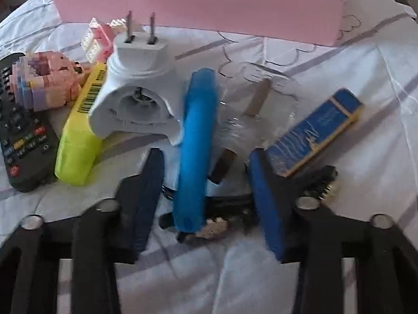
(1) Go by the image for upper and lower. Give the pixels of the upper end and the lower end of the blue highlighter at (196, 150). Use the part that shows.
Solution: (205, 68) and (186, 233)
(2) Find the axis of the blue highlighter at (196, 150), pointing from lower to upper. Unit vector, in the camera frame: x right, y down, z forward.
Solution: [0.07, -0.85, 0.53]
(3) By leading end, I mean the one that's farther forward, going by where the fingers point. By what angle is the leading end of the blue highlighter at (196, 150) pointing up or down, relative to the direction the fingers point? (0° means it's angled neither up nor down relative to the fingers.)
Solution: Up by 29°.
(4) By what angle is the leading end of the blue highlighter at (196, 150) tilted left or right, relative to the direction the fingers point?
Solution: Right by 5°.
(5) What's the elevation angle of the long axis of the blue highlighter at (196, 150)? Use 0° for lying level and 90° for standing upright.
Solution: 4°.
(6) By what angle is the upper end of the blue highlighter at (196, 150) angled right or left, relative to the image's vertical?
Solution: Right by 7°.
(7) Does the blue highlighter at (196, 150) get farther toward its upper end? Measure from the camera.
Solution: Yes.
